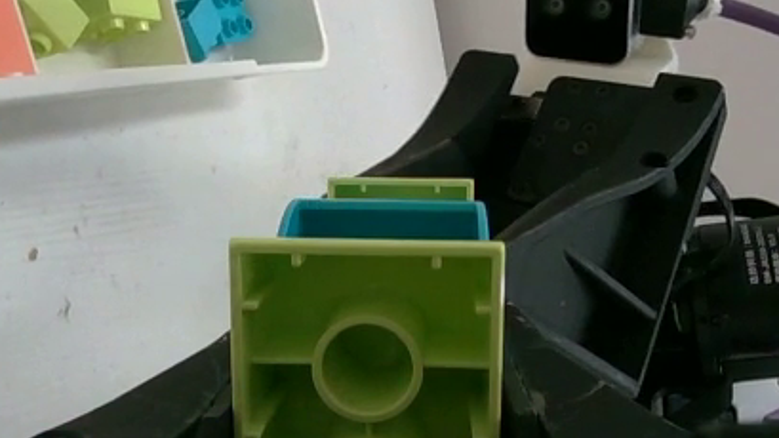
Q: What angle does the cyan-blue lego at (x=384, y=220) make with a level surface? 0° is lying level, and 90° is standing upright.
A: 71°
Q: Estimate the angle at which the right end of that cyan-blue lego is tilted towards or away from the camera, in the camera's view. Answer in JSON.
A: {"direction": "towards", "degrees": 8}
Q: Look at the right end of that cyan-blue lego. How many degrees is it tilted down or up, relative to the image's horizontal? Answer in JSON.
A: {"direction": "none", "degrees": 0}
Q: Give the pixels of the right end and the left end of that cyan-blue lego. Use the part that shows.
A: (x=488, y=221) and (x=279, y=219)
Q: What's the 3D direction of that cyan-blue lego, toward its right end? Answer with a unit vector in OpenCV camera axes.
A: [0.99, 0.01, -0.13]
